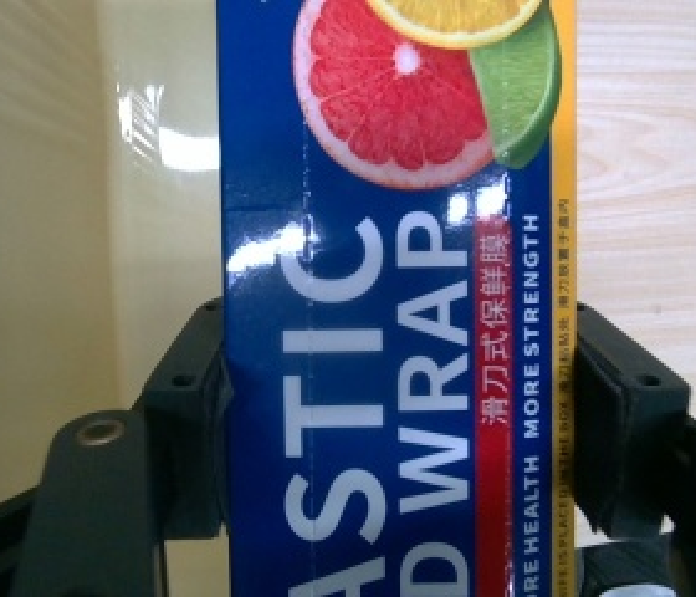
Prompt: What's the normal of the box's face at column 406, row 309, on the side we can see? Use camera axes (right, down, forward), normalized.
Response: (0.05, 0.01, -1.00)

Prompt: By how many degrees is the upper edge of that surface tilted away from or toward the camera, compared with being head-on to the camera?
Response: 2 deg toward the camera

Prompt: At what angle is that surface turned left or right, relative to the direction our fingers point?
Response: 2 deg right

